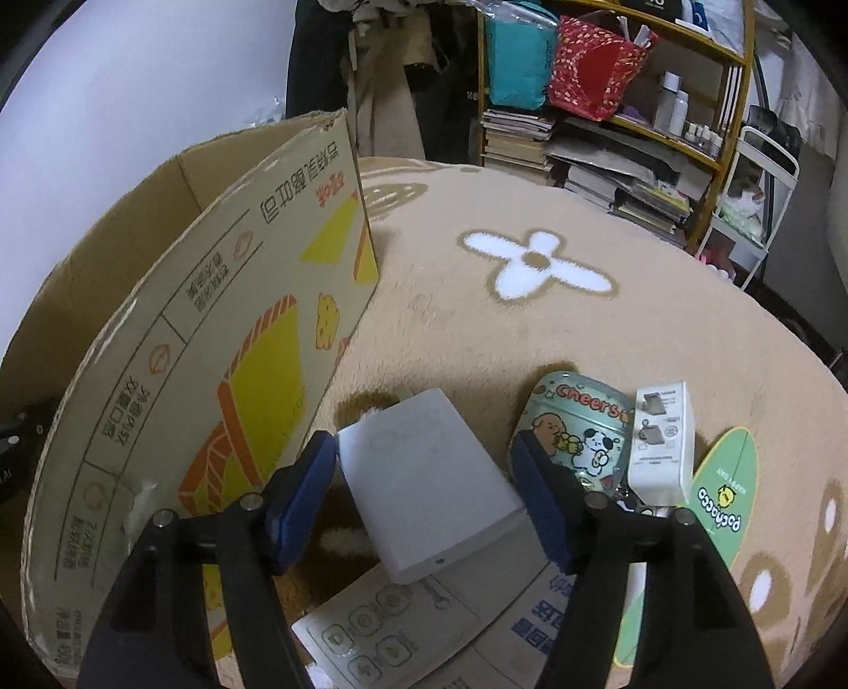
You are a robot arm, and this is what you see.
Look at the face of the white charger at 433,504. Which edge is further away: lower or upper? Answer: upper
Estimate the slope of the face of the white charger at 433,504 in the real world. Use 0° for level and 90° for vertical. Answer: 11°
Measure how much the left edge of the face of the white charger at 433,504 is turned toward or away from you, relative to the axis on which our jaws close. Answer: away by 6°
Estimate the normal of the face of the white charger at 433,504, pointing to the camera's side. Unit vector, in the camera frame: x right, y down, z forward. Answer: x=-0.10, y=-0.75, z=-0.65
